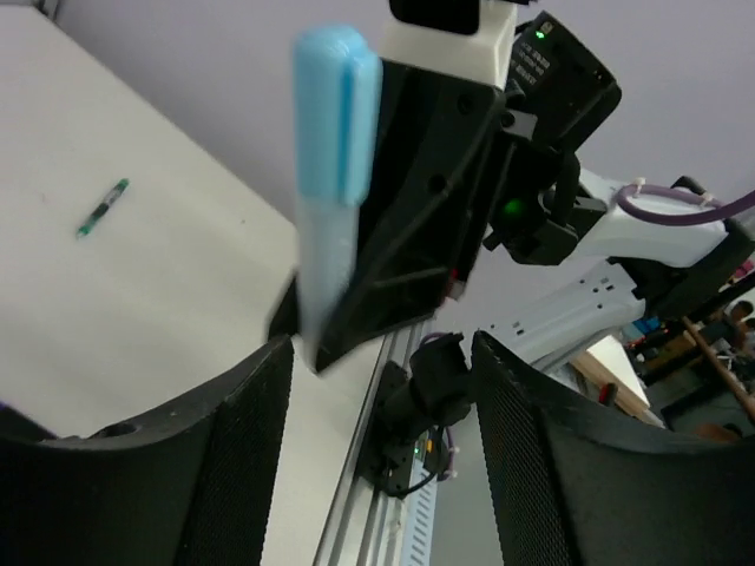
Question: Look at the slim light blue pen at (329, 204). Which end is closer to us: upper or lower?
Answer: The upper end.

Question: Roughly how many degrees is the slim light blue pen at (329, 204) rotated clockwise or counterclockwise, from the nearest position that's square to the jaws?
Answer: Clockwise by 10°.

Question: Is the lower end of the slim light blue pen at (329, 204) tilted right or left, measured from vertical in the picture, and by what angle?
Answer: Left by 6°.

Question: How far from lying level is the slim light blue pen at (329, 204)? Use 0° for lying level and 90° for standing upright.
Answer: 60°.

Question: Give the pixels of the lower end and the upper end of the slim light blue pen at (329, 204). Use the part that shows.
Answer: (311, 364) and (349, 26)

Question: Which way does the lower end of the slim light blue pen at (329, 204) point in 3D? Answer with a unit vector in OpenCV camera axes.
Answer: [-0.16, 0.71, 0.69]

